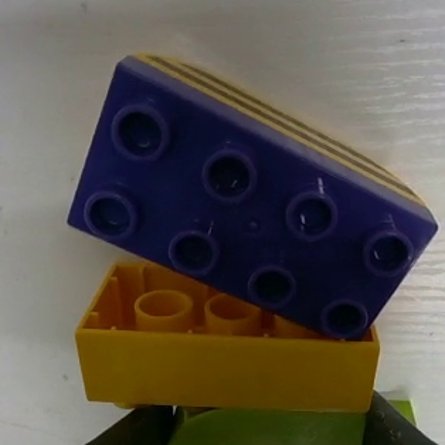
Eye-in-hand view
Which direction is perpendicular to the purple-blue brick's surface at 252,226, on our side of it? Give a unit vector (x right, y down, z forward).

x=-0.06, y=0.37, z=-0.92

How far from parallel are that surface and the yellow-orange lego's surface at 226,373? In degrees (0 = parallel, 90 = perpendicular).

2 degrees.

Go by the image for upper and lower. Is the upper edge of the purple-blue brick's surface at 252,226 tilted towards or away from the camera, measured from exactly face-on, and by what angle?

22 degrees towards.

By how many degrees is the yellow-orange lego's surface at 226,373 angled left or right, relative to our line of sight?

6 degrees left.

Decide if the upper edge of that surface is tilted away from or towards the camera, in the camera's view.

Towards.

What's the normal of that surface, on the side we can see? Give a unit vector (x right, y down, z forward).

x=-0.09, y=0.36, z=-0.93

